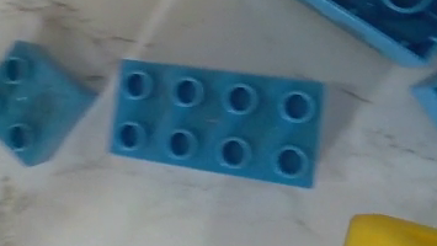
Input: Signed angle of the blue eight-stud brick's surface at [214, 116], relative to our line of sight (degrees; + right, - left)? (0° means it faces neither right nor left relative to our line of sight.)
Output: -5
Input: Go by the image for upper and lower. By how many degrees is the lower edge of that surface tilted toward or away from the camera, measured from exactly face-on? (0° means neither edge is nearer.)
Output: away by 3°
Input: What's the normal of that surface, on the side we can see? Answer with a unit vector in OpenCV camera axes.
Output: x=-0.07, y=0.06, z=-1.00
